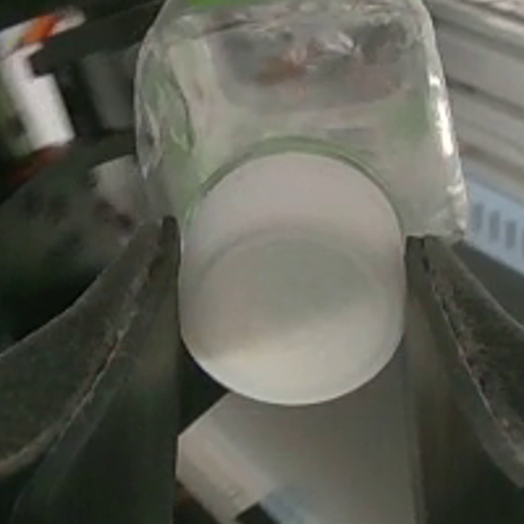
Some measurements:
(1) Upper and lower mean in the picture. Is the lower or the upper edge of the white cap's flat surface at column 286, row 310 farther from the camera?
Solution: The lower edge
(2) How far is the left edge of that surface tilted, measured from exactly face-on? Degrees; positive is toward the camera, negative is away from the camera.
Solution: 0
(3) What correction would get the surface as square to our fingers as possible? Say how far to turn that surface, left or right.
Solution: Turn it 2° left
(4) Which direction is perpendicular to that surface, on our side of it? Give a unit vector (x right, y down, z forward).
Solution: [-0.02, 0.46, -0.89]
